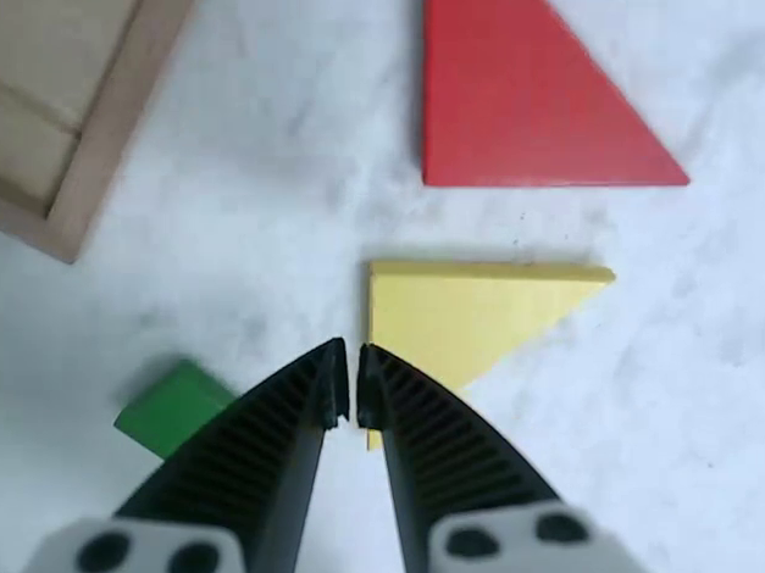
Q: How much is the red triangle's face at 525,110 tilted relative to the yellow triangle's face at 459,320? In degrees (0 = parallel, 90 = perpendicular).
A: 1 degree.
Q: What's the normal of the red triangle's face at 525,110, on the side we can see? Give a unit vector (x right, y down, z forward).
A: (0.00, 0.42, -0.91)
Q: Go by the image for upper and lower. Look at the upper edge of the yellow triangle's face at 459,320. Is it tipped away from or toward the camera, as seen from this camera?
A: Toward the camera.
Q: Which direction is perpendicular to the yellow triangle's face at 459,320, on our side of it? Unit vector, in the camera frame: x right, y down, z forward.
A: (-0.01, 0.44, -0.90)
